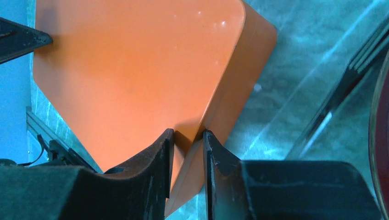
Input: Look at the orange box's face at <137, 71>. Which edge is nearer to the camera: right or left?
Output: right
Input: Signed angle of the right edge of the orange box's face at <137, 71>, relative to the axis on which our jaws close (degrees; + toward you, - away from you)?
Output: 35
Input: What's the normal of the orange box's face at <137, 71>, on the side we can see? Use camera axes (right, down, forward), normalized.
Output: [-0.59, 0.07, -0.81]
